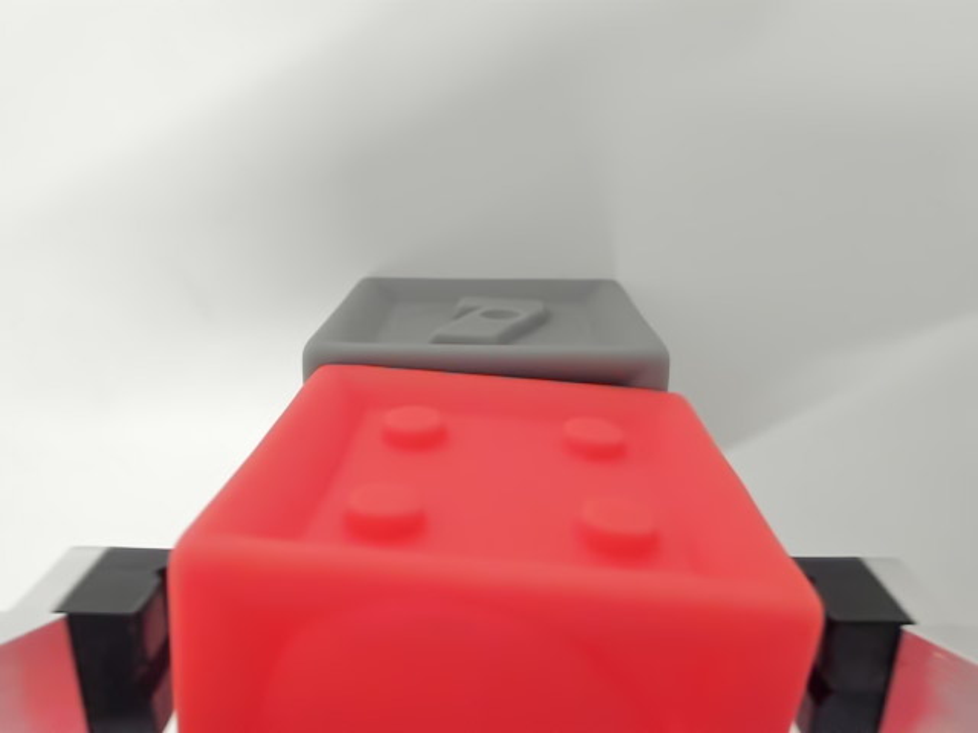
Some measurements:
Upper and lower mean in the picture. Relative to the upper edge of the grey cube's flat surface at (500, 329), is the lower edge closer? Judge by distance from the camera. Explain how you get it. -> Normal (right, down, forward): [-0.01, -0.96, -0.29]
Result: Yes.
